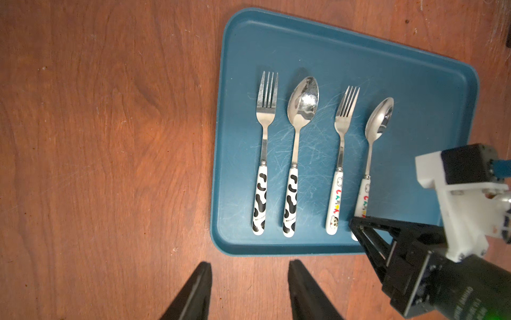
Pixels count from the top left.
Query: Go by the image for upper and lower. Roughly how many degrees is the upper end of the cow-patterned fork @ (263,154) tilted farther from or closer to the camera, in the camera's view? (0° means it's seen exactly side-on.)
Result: 1° closer.
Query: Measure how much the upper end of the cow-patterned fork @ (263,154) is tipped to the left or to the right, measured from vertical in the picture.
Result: 3° right.
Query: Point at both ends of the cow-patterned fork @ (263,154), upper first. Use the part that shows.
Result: (268,71) and (258,235)
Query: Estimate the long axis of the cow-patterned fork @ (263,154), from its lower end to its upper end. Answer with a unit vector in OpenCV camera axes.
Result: x=0.06, y=-1.00, z=-0.04
